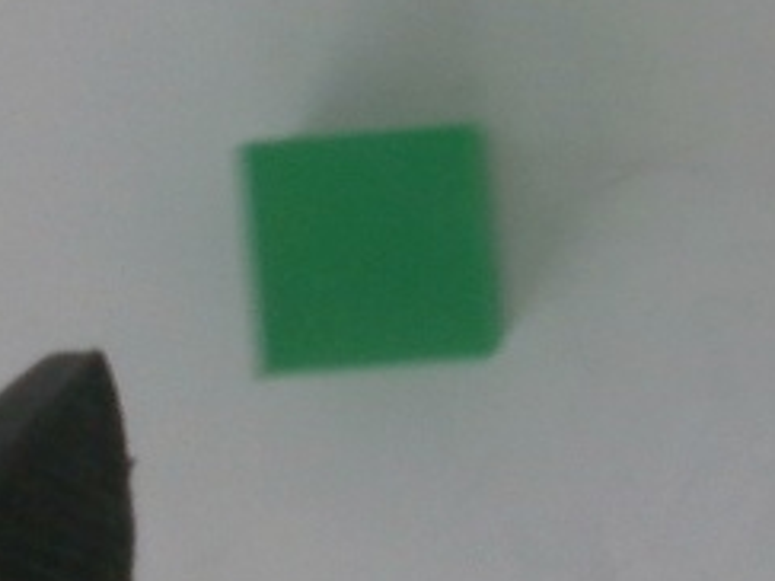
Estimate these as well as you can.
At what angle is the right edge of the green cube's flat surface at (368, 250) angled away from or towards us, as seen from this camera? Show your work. Normal (right, down, forward): x=-0.09, y=0.03, z=-1.00
Result: Towards by 6°
